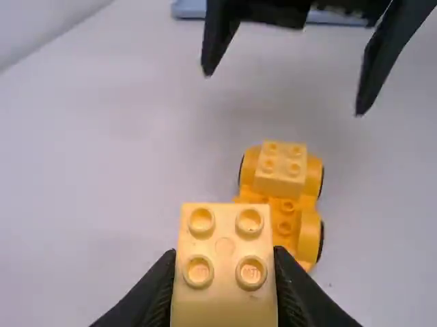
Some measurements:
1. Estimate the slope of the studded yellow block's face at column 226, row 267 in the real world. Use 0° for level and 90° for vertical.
12 degrees.
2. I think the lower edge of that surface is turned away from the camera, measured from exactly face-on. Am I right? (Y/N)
N
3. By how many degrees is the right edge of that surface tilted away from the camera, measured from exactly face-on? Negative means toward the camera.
-1
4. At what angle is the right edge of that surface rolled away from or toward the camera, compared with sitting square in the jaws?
1 degree toward.
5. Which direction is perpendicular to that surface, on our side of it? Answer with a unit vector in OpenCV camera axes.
[-0.04, -0.52, -0.86]
